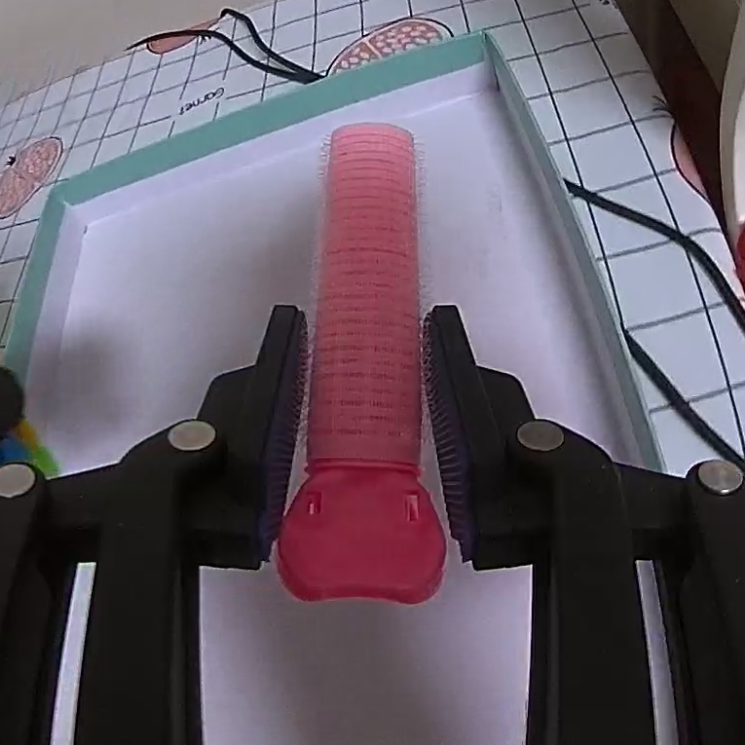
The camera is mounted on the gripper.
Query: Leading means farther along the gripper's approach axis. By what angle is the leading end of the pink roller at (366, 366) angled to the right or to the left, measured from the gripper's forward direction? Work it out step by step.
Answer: Ends: upper (372, 123); lower (357, 604)
Axis, lower to upper (right, down, forward): [0.02, -0.92, 0.39]
Fingers: [-0.02, -0.57, 0.82]
Result: To the right by 2 degrees
